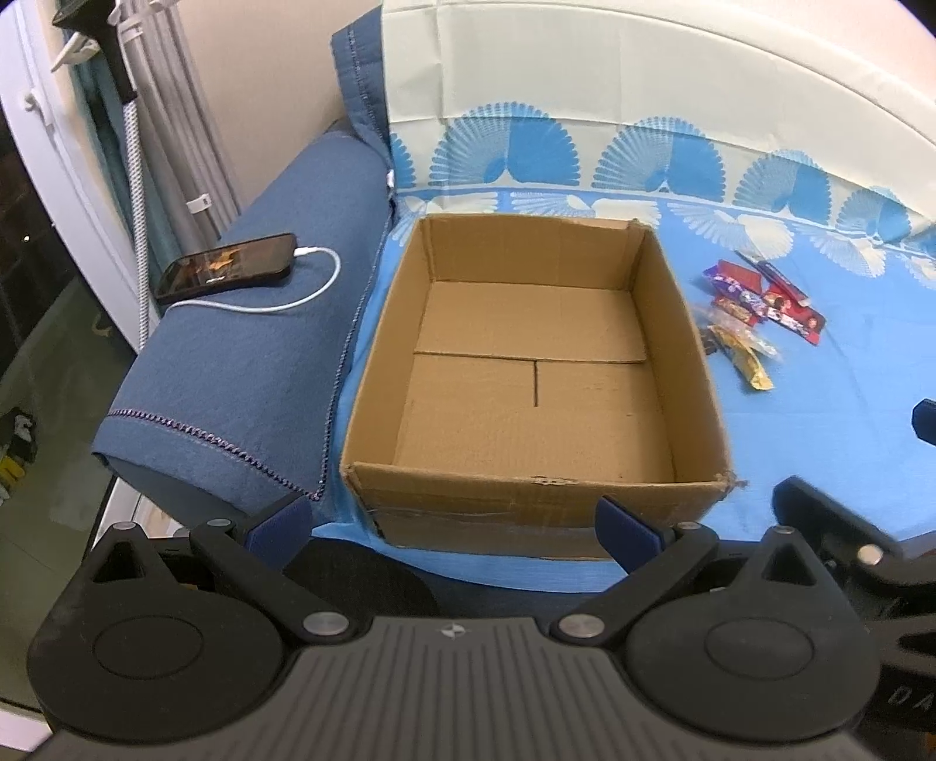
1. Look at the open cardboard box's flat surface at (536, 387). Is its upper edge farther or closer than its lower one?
farther
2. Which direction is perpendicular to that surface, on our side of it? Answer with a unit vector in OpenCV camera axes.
x=-0.06, y=-0.63, z=-0.77
